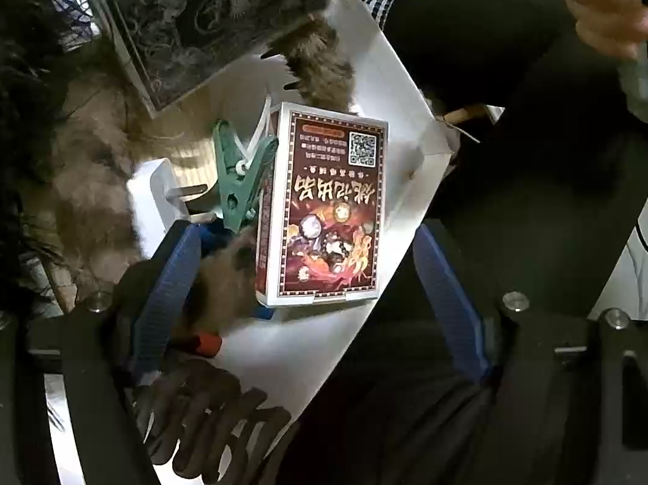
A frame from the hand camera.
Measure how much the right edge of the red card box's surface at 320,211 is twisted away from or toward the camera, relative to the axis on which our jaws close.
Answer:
26° away from the camera.
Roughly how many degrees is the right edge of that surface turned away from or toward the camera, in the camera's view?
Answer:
29° away from the camera.
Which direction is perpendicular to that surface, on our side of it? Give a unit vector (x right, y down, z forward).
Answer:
[0.50, 0.11, -0.86]
